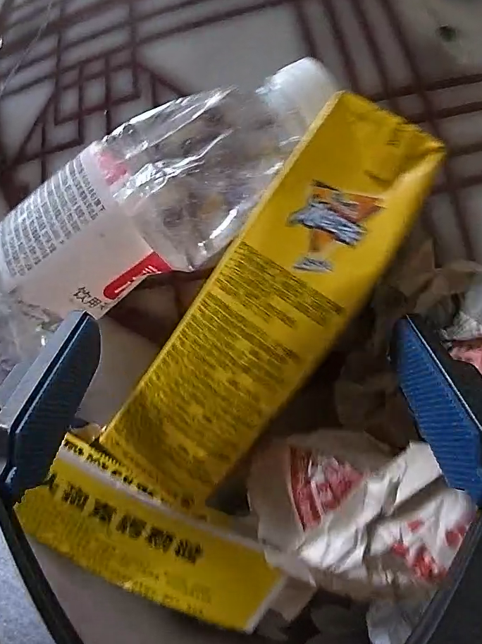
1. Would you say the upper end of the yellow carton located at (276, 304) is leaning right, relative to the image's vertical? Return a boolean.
true
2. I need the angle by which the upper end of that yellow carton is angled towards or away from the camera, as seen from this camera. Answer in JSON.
{"direction": "towards", "degrees": 5}
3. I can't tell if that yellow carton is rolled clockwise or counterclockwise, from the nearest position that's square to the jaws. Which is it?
clockwise
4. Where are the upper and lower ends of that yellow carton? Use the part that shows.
(392, 112) and (146, 485)
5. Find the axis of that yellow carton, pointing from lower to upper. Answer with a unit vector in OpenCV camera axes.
(0.54, -0.83, -0.14)
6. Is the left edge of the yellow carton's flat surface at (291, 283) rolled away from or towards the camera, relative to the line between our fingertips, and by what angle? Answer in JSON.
{"direction": "away", "degrees": 11}
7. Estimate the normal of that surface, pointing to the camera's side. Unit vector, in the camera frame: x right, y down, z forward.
(-0.19, 0.04, -0.98)
